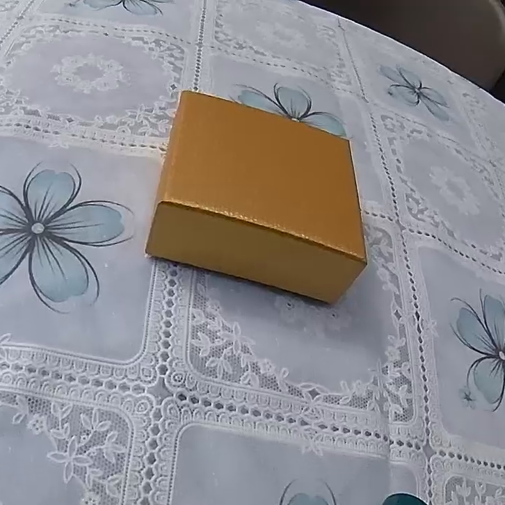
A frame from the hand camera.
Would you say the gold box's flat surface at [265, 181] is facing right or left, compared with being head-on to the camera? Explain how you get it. Normal (right, down, forward): x=0.33, y=-0.59, z=-0.73
Result: Right
